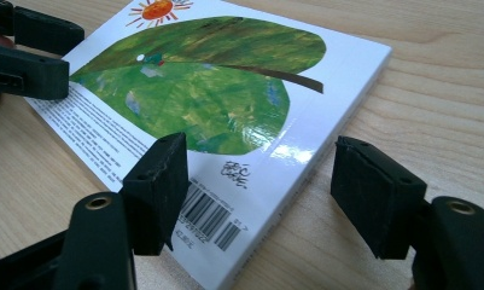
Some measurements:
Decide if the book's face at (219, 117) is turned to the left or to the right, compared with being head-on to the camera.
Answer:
To the left
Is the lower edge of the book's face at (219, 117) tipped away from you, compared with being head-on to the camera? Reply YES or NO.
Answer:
NO
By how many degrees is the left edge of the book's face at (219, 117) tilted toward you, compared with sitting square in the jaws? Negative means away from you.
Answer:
-14
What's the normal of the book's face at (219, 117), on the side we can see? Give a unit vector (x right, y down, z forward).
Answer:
x=-0.23, y=-0.47, z=-0.85
